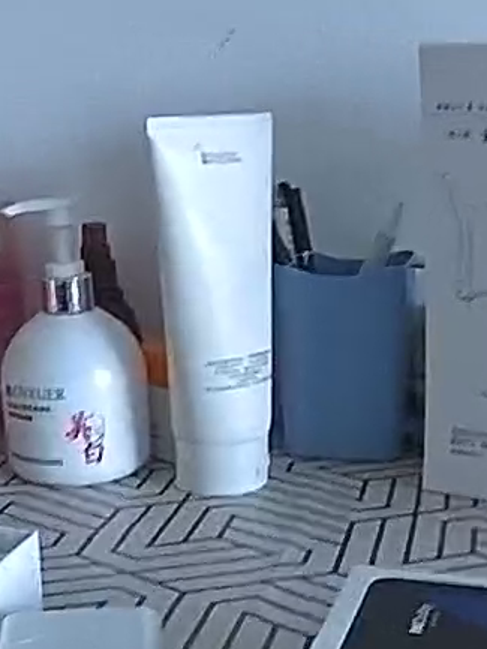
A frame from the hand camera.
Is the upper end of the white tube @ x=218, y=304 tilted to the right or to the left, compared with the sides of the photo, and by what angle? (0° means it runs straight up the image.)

1 degree to the left

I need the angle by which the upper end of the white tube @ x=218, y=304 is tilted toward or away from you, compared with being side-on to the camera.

7 degrees toward me

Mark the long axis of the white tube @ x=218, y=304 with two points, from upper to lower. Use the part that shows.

x=212, y=113 and x=221, y=495

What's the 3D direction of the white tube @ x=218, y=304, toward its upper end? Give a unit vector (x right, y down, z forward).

x=-0.01, y=-0.99, z=-0.13

